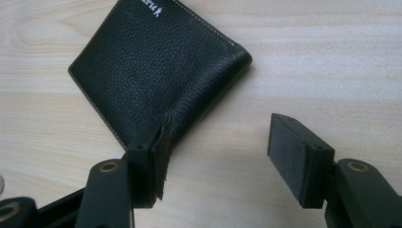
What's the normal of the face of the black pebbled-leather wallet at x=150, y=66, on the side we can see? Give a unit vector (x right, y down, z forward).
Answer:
x=-0.35, y=-0.10, z=-0.93
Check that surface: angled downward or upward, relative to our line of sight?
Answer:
Up
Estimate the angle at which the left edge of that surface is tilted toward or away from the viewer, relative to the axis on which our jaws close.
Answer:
21 degrees away
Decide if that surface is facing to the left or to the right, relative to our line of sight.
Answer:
Left
